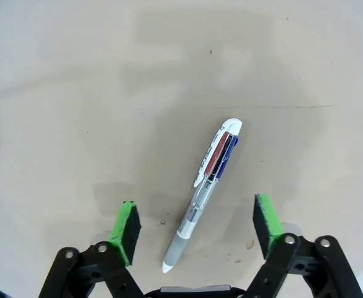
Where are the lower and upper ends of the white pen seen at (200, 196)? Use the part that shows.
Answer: (165, 273) and (233, 117)
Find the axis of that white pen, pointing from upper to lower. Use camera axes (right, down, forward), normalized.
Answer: (-0.30, 0.87, 0.40)
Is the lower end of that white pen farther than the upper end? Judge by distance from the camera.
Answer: Yes.
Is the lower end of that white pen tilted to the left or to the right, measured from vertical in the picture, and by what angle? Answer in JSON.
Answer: {"direction": "left", "degrees": 24}
